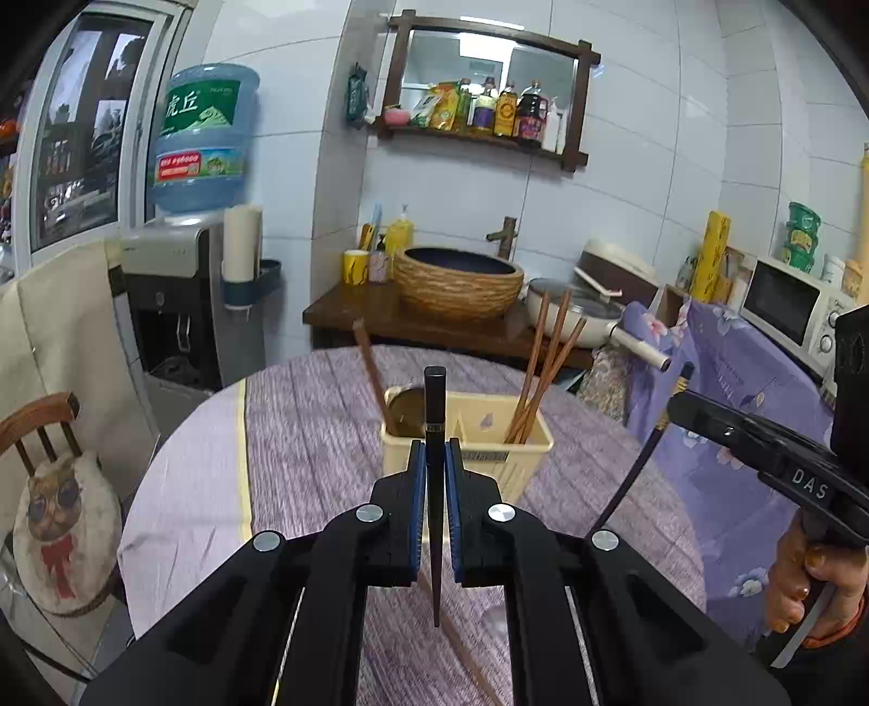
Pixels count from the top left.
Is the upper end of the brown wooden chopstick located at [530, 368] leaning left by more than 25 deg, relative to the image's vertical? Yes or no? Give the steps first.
Ends: upper [548, 292]; lower [509, 443]
Result: No
